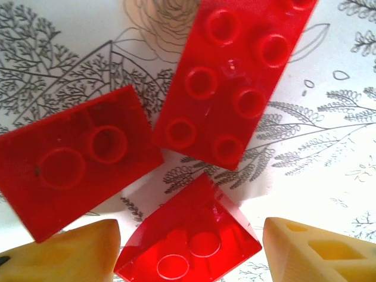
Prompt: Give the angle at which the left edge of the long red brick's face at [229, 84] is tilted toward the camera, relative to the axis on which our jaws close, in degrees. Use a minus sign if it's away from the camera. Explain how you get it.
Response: Normal (right, down, forward): x=0.07, y=0.31, z=-0.95
Line between the fingertips: x=1.00, y=-0.02, z=-0.01
Result: 4

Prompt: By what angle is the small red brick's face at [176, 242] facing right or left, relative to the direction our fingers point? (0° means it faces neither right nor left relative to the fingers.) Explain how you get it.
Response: Normal (right, down, forward): x=0.09, y=0.23, z=-0.97
Fingers: x=0.00, y=-0.43, z=0.90
Result: 6° right.

